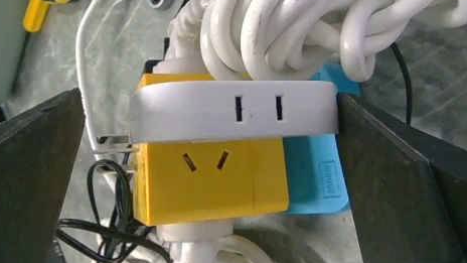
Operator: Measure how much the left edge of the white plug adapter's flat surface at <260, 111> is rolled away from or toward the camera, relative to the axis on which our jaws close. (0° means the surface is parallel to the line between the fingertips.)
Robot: 17° toward the camera
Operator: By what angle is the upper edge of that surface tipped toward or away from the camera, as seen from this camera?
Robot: 2° toward the camera
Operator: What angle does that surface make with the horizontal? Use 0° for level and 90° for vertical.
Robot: 63°
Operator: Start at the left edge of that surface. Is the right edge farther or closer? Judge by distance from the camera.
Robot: farther
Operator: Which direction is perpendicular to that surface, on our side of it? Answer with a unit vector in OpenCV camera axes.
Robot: (0.31, 0.08, -0.95)
